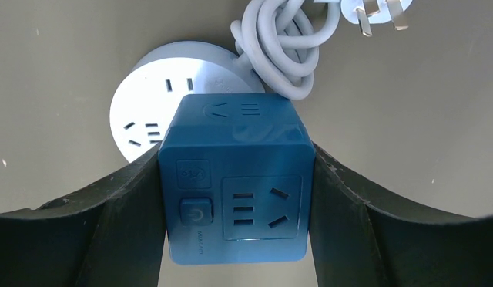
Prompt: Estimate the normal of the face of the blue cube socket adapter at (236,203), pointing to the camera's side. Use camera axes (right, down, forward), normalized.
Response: x=0.04, y=0.42, z=-0.91

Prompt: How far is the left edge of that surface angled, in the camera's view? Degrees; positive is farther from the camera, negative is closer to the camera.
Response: 0

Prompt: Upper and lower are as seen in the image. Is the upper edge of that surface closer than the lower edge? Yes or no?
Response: Yes

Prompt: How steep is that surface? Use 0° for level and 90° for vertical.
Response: 12°

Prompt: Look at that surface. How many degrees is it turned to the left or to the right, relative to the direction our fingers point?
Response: Right by 2°

